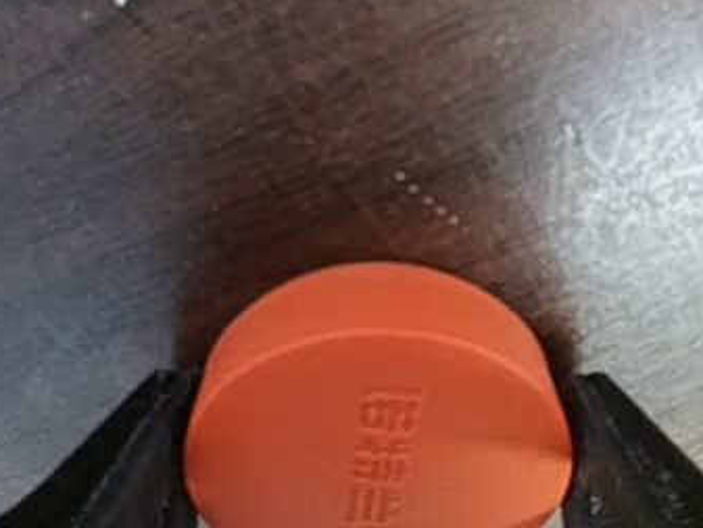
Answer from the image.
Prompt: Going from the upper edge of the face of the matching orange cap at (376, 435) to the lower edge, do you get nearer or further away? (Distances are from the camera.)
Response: Further away

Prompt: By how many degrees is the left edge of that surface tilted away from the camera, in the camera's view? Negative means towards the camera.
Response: -2

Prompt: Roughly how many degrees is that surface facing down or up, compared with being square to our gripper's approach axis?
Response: 21 degrees up

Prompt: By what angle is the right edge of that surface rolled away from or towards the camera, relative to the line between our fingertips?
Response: 2 degrees away from the camera

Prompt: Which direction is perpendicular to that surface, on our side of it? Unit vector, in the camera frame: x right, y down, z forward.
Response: x=-0.01, y=0.36, z=-0.93

